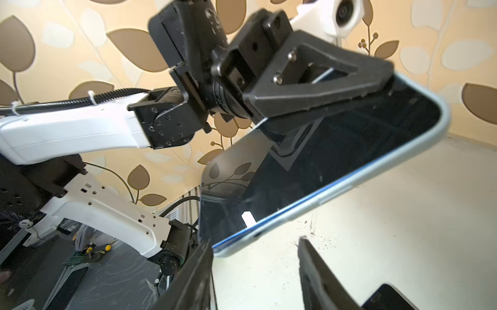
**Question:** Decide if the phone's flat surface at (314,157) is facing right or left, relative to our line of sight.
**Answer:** left

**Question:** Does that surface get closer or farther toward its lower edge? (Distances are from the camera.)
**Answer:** closer

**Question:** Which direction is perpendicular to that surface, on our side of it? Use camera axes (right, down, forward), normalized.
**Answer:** [-0.61, -0.54, -0.59]

